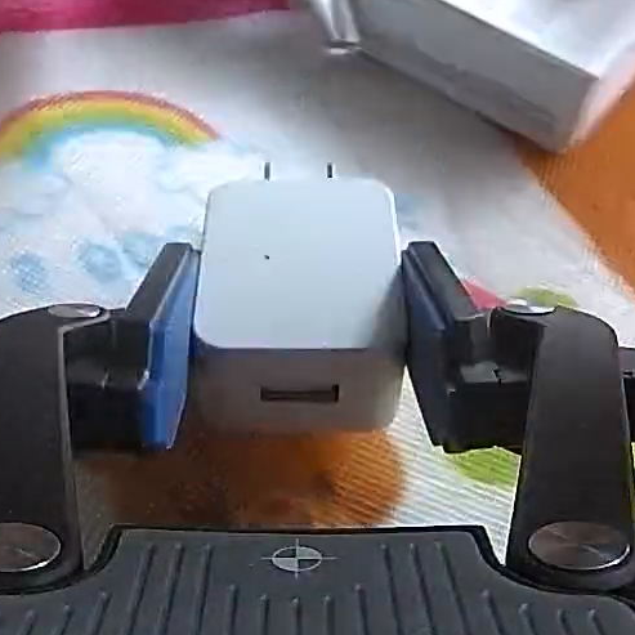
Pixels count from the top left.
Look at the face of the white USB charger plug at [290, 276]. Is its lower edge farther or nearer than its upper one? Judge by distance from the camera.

Nearer

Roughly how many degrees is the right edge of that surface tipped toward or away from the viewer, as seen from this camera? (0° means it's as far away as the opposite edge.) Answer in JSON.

{"direction": "none", "degrees": 0}

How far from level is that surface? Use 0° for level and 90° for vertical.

7°

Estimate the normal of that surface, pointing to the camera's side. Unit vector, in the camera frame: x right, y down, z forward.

x=0.01, y=-0.64, z=-0.77

